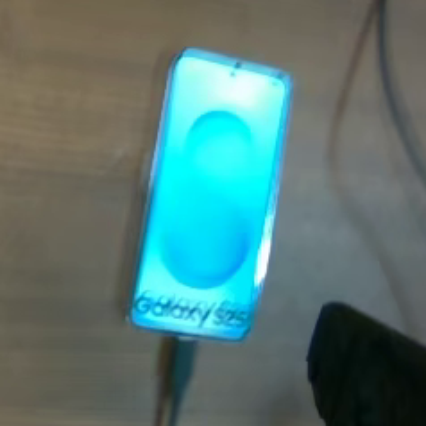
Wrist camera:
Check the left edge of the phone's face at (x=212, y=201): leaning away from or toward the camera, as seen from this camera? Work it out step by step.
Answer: Normal (right, down, forward): [0.47, 0.11, -0.88]
Result: toward the camera
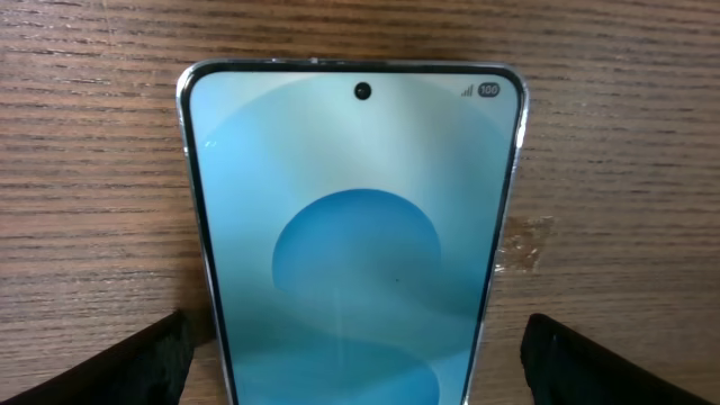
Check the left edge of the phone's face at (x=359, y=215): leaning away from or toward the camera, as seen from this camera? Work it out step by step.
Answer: Normal (right, down, forward): [0.14, 0.39, -0.91]
Result: toward the camera
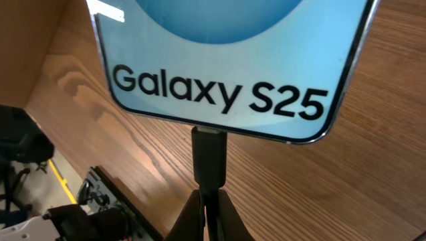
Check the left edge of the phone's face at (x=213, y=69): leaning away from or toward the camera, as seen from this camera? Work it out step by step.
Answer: Normal (right, down, forward): [-0.27, 0.43, -0.86]
Result: away from the camera
